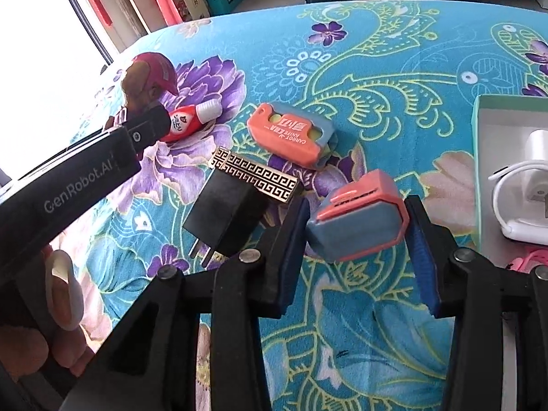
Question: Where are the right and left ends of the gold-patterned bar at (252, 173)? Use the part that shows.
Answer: (294, 193) and (212, 152)

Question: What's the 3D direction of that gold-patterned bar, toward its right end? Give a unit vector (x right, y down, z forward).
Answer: x=0.79, y=0.39, z=-0.47

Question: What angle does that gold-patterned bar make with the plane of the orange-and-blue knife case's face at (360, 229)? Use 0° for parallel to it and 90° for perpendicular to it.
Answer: 24 deg

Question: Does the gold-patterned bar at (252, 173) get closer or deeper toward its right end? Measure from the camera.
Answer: Closer

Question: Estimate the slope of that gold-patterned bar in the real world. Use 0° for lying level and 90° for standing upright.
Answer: 3 deg

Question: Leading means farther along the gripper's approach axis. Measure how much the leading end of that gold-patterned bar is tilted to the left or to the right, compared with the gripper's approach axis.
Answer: Left by 67 deg

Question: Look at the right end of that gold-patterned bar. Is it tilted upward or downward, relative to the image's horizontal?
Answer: Down

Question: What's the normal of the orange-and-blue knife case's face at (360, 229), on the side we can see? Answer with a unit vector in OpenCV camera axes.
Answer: x=-0.22, y=0.45, z=-0.86

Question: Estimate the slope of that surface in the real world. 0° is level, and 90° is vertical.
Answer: 50 deg

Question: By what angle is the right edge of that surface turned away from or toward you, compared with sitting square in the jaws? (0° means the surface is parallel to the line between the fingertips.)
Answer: Away by 3 deg

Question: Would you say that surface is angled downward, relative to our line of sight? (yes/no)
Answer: Yes

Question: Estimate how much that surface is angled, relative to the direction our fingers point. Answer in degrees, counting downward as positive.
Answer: -3

